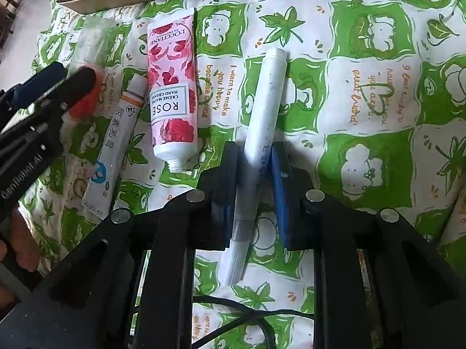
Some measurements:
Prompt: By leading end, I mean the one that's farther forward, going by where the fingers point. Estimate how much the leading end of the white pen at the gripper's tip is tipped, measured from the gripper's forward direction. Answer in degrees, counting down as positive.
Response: -64

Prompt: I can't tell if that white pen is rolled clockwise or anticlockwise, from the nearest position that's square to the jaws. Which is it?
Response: Clockwise

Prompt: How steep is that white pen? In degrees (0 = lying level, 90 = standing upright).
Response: 3 degrees

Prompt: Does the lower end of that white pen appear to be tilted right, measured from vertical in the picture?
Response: No

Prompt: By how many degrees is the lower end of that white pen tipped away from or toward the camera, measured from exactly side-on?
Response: Away by 8 degrees

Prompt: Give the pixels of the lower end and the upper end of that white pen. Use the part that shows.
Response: column 230, row 286 and column 274, row 46

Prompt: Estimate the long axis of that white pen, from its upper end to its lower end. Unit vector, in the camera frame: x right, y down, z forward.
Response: (-0.18, 0.97, 0.15)

